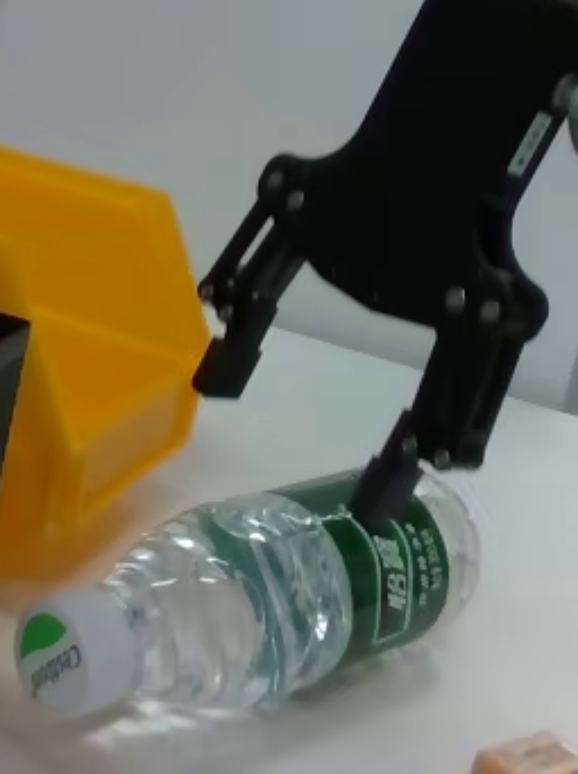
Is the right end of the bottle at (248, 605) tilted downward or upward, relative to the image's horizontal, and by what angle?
13° up
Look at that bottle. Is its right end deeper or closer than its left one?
Deeper
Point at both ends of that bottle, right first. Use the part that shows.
(482, 550) and (17, 661)
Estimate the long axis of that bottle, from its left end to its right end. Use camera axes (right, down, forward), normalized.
(0.72, -0.09, 0.69)
